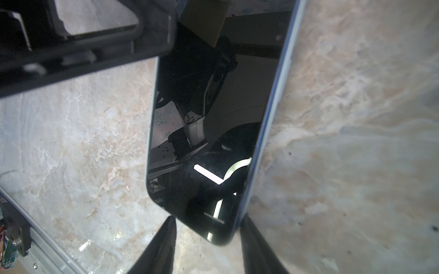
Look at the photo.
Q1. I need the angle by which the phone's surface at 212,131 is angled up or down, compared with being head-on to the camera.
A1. 7° down

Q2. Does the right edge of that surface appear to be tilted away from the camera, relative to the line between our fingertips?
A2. no

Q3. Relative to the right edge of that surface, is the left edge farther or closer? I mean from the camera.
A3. farther

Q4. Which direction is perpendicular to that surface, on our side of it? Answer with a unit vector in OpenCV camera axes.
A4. (-0.34, 0.15, -0.93)

